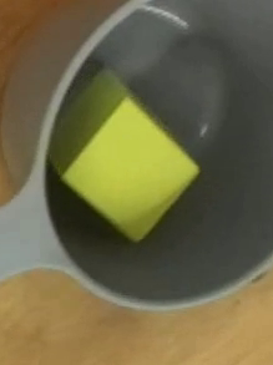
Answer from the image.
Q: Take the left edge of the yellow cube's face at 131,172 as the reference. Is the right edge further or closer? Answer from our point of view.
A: Further.
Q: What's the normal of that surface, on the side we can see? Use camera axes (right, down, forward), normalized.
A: x=0.37, y=0.30, z=-0.88
